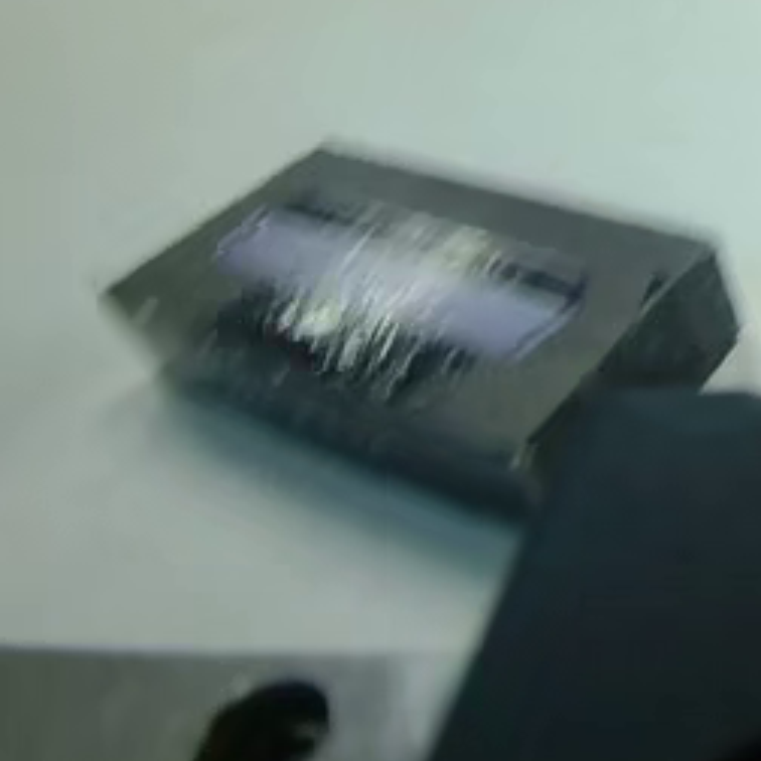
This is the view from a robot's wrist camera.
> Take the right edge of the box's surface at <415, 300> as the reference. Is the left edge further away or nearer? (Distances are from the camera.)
further away
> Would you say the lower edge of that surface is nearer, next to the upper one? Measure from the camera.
yes
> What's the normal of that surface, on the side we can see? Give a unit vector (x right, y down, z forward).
(-0.47, -0.61, -0.64)
